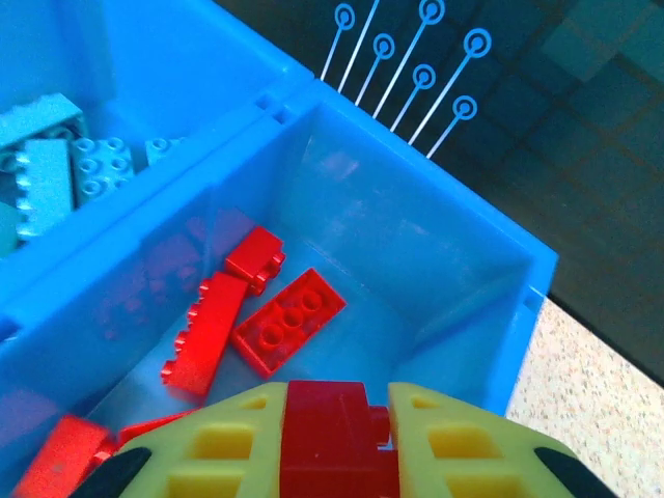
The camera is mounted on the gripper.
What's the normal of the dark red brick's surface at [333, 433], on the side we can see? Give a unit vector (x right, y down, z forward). (0.09, -0.95, -0.31)
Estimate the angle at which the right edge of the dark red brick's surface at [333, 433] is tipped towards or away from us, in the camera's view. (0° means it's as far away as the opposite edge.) 8° away.
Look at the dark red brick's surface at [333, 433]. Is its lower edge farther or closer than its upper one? Closer.
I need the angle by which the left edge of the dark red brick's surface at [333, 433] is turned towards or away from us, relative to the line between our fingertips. 6° towards.
